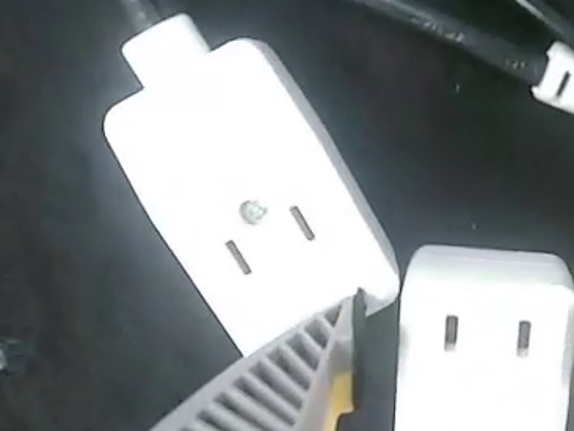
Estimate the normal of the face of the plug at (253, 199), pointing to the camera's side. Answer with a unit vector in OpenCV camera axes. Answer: (-0.18, 0.29, -0.94)
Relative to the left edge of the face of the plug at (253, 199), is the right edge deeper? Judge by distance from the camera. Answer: no
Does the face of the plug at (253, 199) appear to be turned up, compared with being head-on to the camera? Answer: no
